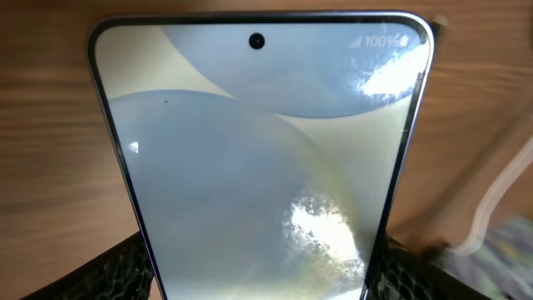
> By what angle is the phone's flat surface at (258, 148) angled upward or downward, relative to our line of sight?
23 degrees downward
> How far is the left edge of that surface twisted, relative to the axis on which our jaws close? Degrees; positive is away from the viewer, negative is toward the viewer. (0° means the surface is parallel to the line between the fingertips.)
-1
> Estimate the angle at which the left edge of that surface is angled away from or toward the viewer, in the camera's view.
0 degrees
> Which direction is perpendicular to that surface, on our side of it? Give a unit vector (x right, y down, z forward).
(0.02, 0.39, -0.92)
